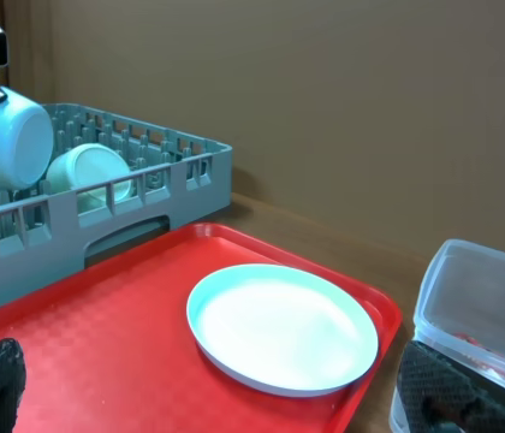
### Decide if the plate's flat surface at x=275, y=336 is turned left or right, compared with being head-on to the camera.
Right.

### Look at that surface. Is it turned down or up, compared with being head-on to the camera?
Up.

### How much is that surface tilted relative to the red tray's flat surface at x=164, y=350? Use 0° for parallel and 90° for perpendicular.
1 deg.

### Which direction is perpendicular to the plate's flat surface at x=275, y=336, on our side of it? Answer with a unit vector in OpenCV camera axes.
x=0.13, y=-0.90, z=-0.42

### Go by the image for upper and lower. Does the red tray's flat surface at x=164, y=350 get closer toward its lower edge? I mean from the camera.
Yes.

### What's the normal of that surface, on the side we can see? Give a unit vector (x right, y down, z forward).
x=0.12, y=-0.91, z=-0.41

